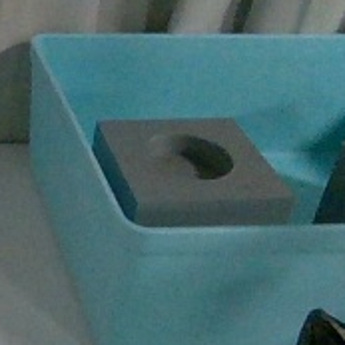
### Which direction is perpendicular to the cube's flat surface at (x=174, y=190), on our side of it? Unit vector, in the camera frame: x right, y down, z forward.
x=0.18, y=-0.82, z=-0.54

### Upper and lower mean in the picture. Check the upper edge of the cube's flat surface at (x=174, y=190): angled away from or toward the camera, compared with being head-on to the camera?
away from the camera

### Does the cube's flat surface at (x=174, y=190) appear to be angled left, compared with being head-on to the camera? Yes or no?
no

